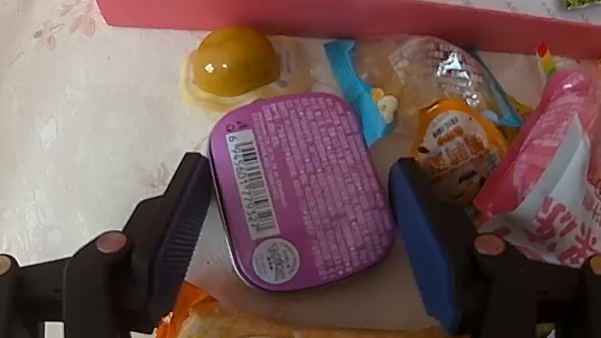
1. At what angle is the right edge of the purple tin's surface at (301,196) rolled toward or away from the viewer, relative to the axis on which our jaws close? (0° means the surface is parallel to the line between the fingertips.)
2° away
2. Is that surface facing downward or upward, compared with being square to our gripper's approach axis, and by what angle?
45° up
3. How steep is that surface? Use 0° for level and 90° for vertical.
4°
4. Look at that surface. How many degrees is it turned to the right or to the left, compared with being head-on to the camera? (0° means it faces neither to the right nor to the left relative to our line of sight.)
3° right
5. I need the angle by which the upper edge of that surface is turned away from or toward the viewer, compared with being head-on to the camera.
10° away
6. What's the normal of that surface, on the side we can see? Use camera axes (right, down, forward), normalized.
x=0.05, y=-0.24, z=-0.97
